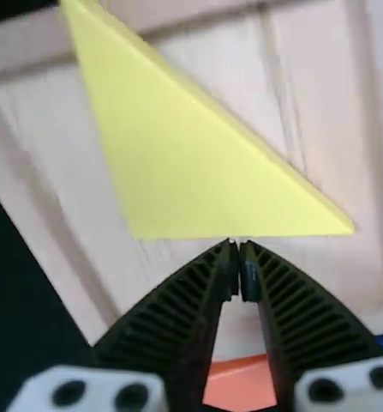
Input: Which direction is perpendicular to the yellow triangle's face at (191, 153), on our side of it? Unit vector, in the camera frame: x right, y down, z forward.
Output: [-0.14, 0.49, -0.86]
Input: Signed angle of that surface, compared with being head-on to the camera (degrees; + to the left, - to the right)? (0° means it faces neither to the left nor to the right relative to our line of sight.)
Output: 9
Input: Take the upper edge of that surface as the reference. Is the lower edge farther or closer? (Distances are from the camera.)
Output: farther
